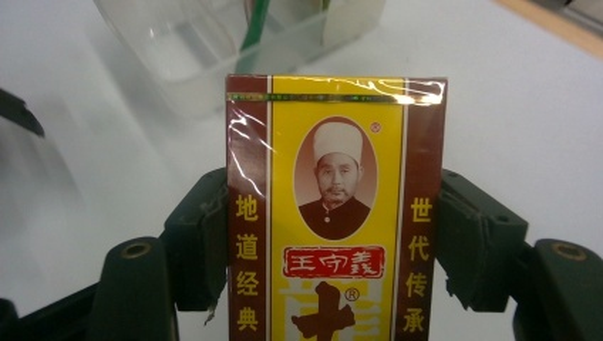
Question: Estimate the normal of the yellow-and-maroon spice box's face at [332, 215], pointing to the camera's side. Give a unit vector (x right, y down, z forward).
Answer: [0.01, 0.11, -0.99]

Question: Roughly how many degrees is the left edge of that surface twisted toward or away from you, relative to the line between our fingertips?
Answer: 0°.

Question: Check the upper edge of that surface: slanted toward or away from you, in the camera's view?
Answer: Toward.

